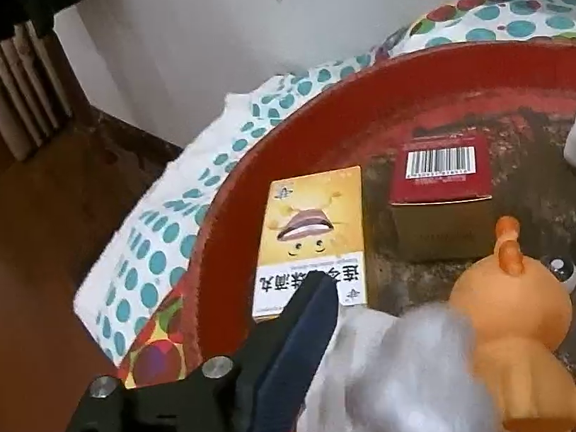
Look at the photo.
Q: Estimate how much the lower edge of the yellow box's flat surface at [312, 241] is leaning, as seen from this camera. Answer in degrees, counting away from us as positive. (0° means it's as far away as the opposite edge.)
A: -41
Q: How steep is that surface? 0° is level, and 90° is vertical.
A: 1°
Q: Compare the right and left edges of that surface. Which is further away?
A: the left edge
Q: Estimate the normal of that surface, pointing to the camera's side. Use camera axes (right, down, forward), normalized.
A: [-0.33, -0.67, -0.66]
